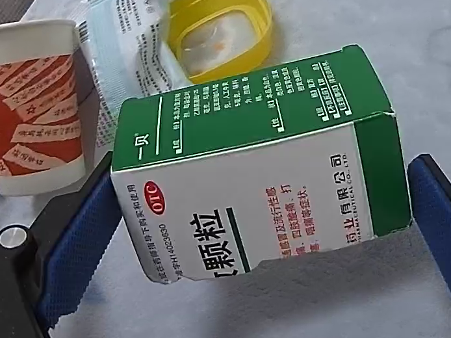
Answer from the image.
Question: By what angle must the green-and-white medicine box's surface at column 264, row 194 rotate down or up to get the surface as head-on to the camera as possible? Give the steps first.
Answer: Normal (right, down, forward): [-0.09, 0.33, -0.94]
Result: Turn it 23 degrees up

